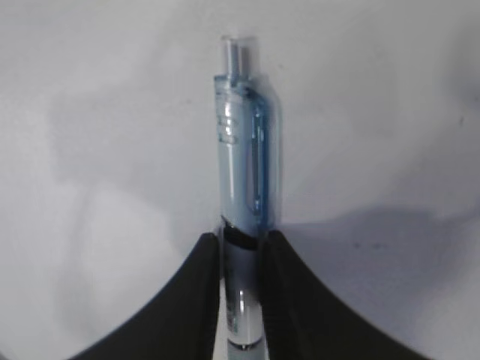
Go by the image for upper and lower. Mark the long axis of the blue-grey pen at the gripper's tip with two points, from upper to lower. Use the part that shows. 236,37 and 246,349
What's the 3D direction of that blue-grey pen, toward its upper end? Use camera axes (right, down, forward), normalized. x=-0.03, y=-0.99, z=-0.11
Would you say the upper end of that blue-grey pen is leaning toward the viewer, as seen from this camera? Yes.
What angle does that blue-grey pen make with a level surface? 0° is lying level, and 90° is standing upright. 6 degrees.
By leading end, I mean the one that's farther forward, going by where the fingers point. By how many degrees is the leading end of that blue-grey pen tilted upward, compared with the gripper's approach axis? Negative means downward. 70
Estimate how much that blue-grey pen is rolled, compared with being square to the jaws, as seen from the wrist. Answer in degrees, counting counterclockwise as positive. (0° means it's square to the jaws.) 2
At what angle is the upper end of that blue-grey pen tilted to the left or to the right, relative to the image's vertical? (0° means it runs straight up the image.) 2 degrees left.
